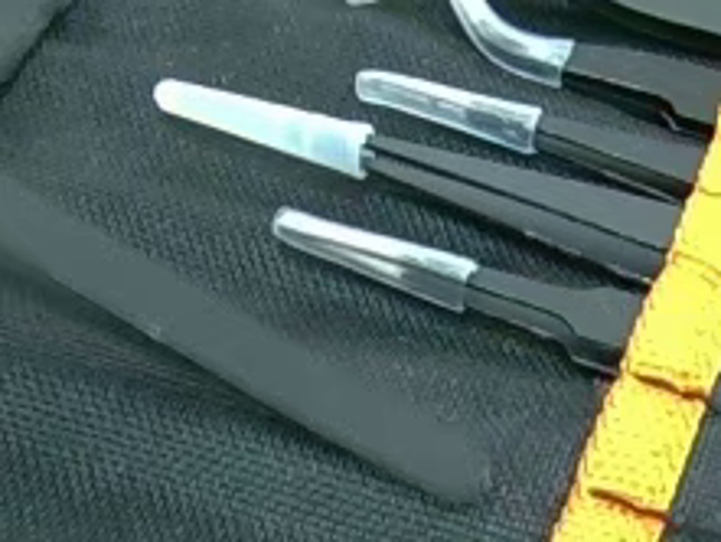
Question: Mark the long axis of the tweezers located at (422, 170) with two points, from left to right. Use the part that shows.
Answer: (154, 90) and (671, 246)

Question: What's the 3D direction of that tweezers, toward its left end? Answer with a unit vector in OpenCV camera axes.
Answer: x=-0.91, y=-0.25, z=0.33

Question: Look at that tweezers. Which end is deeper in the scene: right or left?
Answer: the left end

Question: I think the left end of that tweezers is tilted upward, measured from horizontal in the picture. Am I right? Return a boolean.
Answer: true

